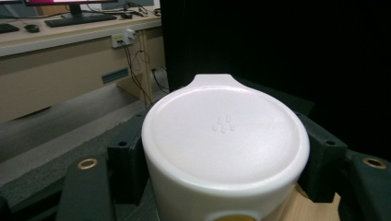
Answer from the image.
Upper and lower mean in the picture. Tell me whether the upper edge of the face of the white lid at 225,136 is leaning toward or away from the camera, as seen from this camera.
Away.
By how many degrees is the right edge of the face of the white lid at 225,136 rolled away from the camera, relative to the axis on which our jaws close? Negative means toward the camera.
1
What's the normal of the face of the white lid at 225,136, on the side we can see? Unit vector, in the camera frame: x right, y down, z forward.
[0.02, -0.77, -0.64]
